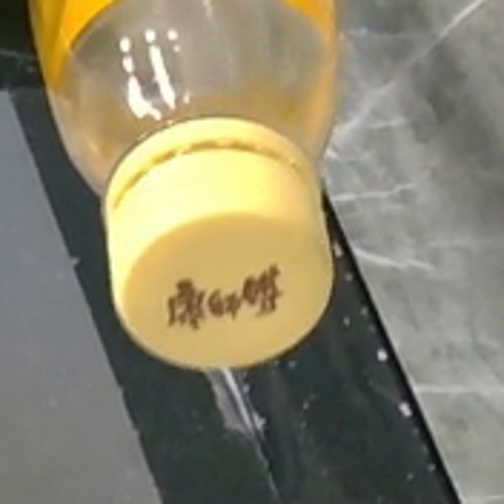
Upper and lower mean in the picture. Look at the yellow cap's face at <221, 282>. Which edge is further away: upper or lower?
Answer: the lower edge
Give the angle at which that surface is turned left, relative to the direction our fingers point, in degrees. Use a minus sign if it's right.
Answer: -7
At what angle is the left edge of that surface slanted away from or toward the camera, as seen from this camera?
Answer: toward the camera by 5 degrees
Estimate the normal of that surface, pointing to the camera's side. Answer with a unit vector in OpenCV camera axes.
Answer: (0.09, 0.56, -0.82)
